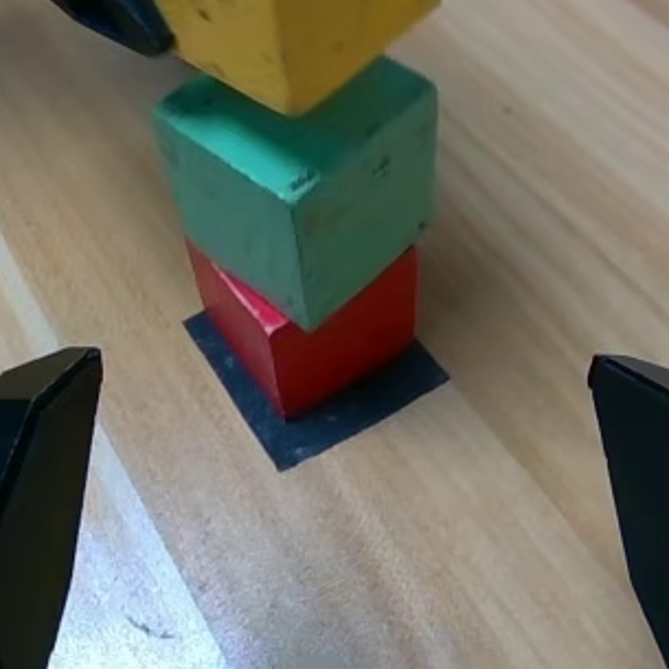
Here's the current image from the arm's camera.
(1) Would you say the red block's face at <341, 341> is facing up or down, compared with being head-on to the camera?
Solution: down
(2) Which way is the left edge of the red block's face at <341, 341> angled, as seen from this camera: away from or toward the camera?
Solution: toward
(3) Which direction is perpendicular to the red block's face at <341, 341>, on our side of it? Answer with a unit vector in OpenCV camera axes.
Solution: [0.55, 0.65, -0.52]
